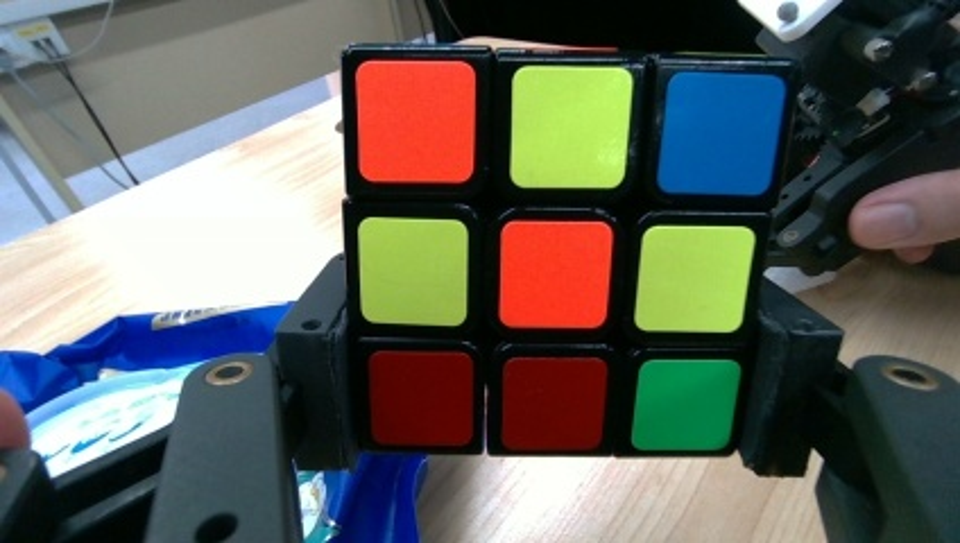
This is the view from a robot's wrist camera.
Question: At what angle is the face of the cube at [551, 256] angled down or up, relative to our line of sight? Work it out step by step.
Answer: Normal (right, down, forward): (-0.04, 0.27, -0.96)
Result: Down by 14 degrees.

